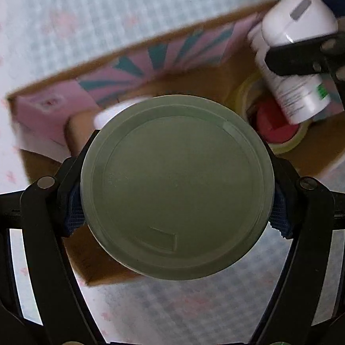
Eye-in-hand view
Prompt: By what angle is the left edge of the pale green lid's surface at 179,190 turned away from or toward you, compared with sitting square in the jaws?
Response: 0 degrees.

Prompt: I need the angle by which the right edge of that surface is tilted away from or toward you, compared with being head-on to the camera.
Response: 2 degrees away.

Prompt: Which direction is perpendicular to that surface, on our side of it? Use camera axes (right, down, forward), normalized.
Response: (0.00, -0.03, -1.00)

